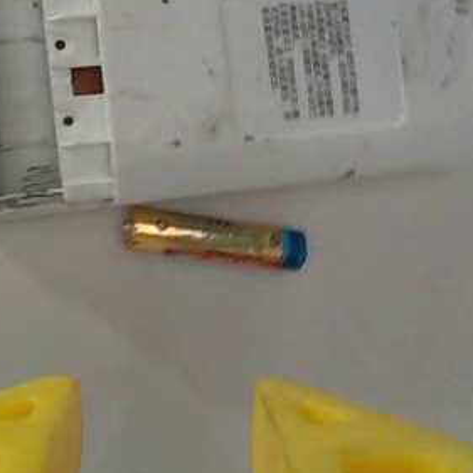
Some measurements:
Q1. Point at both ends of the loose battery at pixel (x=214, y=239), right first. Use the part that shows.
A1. (x=307, y=251) and (x=123, y=227)

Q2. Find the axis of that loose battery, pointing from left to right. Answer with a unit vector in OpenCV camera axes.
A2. x=0.93, y=0.12, z=0.36

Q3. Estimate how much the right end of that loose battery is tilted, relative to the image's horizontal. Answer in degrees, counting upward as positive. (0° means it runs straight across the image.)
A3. -7

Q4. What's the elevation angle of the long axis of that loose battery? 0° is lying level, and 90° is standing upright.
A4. 1 degree

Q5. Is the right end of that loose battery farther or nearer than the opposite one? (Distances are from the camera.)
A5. Farther

